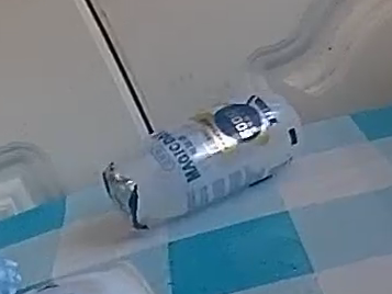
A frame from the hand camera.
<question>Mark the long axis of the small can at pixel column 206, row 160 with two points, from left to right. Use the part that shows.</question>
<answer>column 115, row 206 and column 297, row 117</answer>
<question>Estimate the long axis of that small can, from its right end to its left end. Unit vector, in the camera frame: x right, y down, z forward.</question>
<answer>x=-0.84, y=0.44, z=-0.32</answer>
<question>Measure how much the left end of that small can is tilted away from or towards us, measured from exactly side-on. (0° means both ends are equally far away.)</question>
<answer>19° towards us.</answer>
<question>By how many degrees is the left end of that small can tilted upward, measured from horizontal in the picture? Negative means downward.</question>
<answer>-26</answer>
